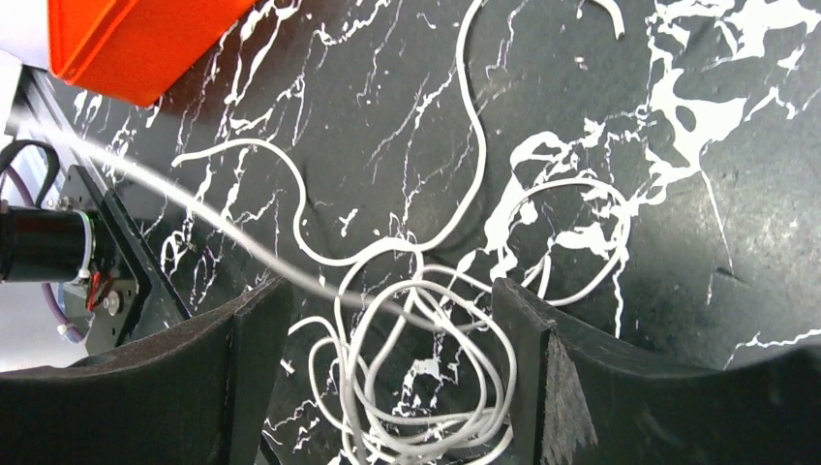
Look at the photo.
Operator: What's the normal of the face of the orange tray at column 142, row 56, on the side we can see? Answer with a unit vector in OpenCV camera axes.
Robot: (0.23, 0.94, -0.25)
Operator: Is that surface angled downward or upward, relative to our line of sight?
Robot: downward
